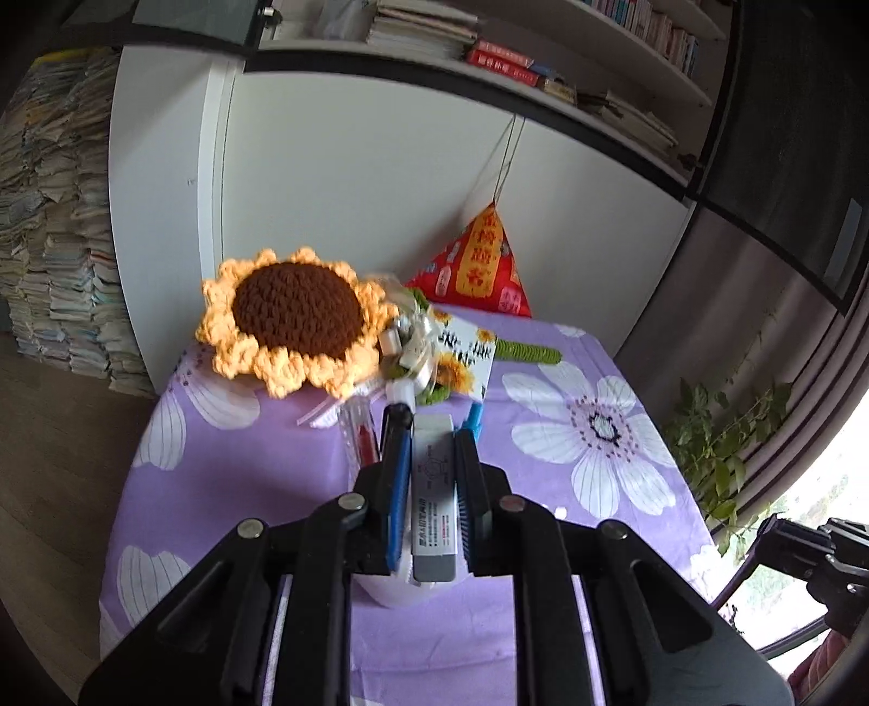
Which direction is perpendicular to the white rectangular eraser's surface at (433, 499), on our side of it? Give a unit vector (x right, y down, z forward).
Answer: (0.04, -0.51, -0.86)
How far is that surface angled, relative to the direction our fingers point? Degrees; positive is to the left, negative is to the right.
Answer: -3
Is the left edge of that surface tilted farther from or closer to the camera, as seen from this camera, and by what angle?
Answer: 2 degrees closer.
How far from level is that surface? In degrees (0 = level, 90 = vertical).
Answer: 24 degrees.
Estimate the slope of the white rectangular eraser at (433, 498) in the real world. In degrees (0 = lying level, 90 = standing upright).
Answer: 20 degrees.
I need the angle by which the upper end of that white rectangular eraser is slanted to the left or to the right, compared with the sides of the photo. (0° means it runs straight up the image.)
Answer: 1 degree left.
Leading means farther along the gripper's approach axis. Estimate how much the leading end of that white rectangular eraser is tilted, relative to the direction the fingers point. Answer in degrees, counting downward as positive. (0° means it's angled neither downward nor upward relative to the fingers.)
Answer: -45
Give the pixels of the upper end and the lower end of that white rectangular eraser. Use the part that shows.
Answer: (432, 414) and (435, 582)
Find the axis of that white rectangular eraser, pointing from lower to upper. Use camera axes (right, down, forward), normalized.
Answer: (-0.01, -0.86, 0.50)
